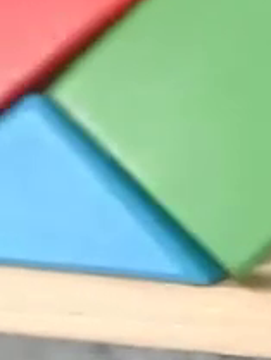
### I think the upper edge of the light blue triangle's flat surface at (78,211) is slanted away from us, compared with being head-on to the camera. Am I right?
no

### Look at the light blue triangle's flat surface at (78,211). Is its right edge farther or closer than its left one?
closer

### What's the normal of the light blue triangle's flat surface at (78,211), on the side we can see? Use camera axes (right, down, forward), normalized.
[-0.39, 0.15, -0.91]

